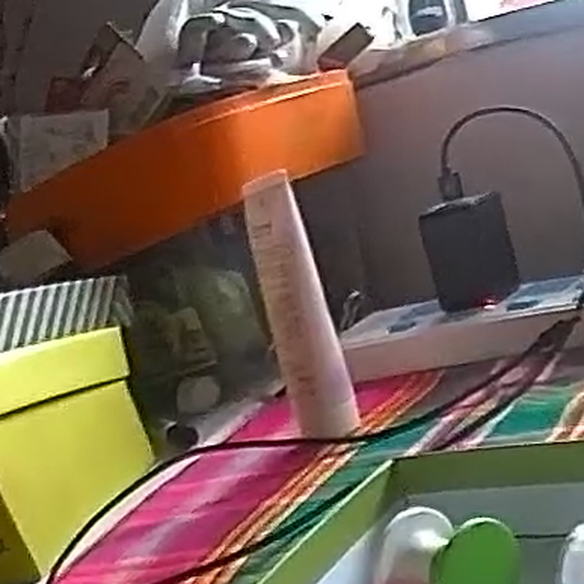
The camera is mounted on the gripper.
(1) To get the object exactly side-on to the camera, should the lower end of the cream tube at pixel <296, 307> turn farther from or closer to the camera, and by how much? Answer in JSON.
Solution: {"turn": "closer", "degrees": 6}
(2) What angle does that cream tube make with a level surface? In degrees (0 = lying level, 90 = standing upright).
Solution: 86 deg
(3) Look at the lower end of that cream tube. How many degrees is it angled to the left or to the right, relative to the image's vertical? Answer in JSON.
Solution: {"direction": "right", "degrees": 14}
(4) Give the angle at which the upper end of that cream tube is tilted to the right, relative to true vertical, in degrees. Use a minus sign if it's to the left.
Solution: 3
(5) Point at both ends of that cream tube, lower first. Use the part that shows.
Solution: <332, 438> and <265, 175>
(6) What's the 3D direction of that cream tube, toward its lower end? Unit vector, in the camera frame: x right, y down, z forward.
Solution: x=0.29, y=0.95, z=0.08
